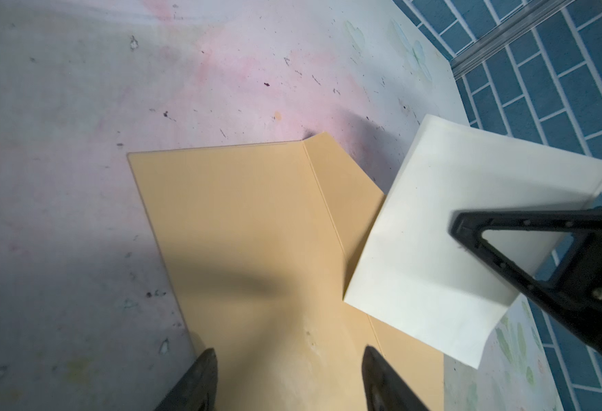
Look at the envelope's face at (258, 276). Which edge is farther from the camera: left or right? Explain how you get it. Normal (right, down, forward): (0.60, -0.33, -0.73)
Result: right
